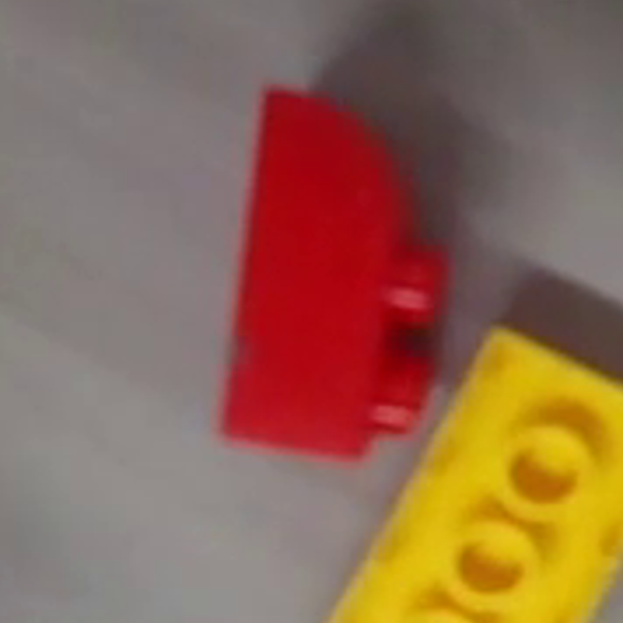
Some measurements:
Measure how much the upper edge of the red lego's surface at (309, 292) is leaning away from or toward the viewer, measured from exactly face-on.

toward the viewer by 7 degrees

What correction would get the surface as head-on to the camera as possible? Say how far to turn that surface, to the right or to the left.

turn it to the right by 10 degrees

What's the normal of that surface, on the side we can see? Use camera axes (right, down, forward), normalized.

x=-0.16, y=0.13, z=-0.98

